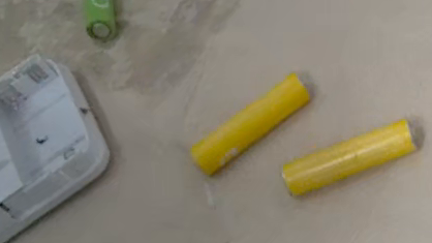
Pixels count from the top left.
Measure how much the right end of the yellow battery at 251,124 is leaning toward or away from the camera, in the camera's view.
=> toward the camera by 2 degrees
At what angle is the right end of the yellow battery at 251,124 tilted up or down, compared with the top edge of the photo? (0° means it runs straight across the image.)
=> up by 37 degrees
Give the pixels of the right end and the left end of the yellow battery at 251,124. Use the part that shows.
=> 304,84 and 197,165
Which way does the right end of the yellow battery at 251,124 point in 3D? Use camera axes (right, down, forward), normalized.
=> (0.80, -0.60, -0.06)
